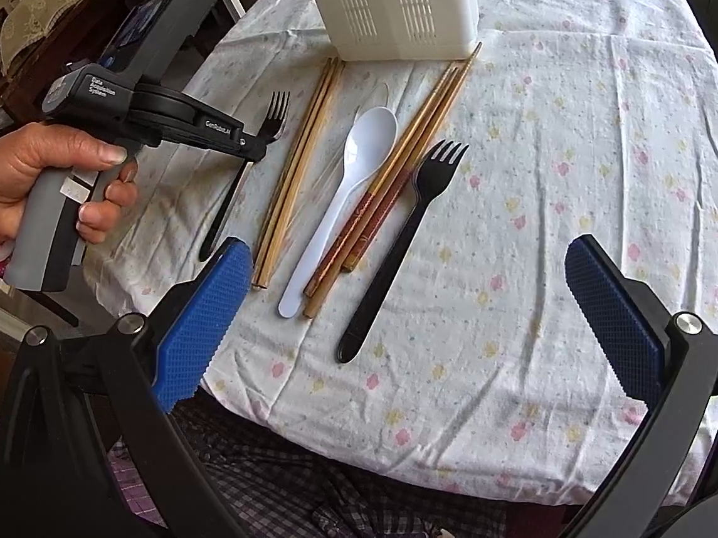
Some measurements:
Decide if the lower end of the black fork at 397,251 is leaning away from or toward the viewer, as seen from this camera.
Toward

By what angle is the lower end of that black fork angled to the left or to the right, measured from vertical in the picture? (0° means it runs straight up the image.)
Left by 26 degrees

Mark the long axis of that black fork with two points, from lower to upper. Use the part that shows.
341,363 and 451,138

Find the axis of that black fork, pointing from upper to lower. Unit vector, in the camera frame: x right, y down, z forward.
x=-0.45, y=0.89, z=-0.11

